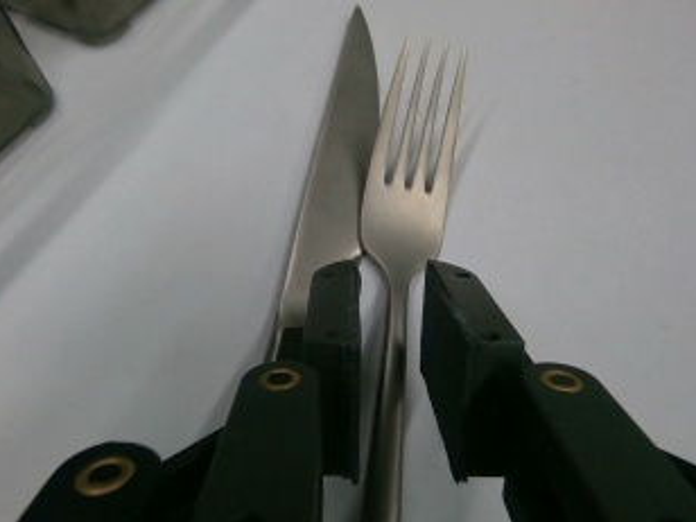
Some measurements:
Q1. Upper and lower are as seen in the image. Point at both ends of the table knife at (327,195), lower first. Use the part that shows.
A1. (284,361) and (375,14)

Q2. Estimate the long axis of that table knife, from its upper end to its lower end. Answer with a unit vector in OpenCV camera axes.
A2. [-0.19, 0.86, -0.47]

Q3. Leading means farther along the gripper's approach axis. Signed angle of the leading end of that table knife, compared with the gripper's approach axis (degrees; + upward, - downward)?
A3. 45

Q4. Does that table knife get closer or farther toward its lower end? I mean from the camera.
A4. closer

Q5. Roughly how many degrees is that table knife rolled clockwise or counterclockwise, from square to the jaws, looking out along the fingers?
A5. CW by 15°

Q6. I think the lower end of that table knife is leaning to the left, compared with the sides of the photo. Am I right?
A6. yes

